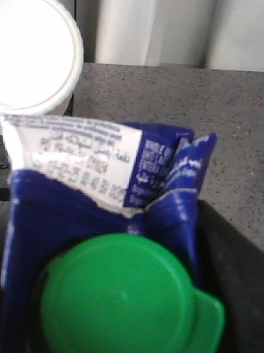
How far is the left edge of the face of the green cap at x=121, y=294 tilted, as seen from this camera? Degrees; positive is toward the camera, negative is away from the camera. -1
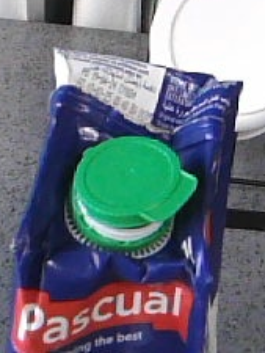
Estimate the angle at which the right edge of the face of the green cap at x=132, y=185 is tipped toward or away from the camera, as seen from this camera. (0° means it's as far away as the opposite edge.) 6° toward
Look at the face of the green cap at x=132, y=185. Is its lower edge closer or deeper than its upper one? closer
